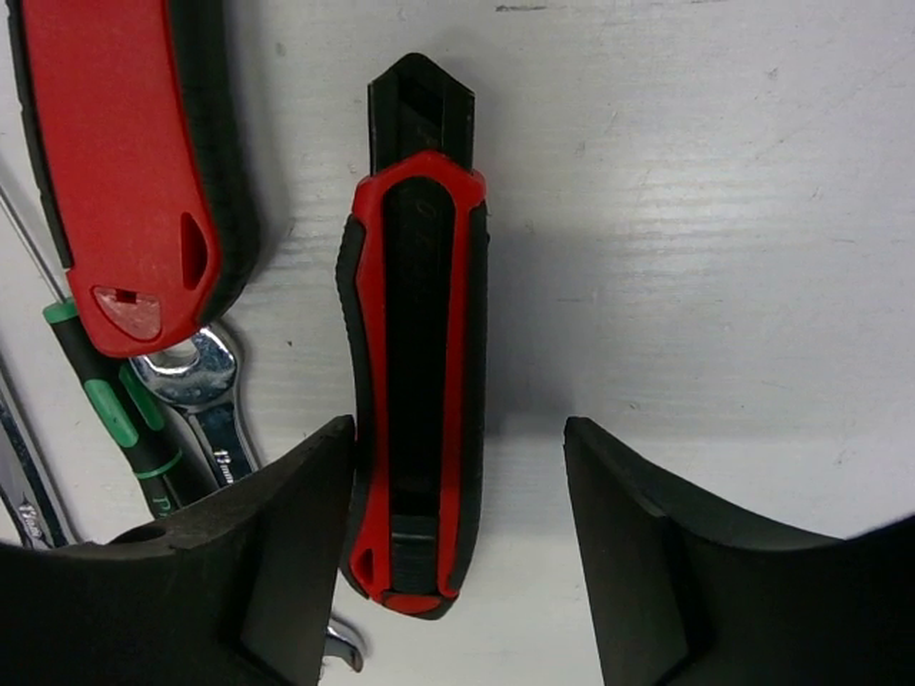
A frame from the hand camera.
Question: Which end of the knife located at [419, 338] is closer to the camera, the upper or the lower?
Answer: The upper end.

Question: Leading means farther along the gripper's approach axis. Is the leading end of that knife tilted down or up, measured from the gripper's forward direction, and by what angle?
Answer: Up by 66 deg.

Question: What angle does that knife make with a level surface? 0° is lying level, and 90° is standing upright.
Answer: 5 deg.

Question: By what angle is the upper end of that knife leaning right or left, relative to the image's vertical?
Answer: Right by 1 deg.

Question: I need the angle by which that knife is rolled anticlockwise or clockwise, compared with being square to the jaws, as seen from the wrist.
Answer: Clockwise by 4 deg.

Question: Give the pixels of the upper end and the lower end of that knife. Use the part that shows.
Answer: [426, 54] and [414, 619]

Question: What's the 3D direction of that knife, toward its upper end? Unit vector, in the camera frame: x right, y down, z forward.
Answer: [0.05, -0.91, -0.41]

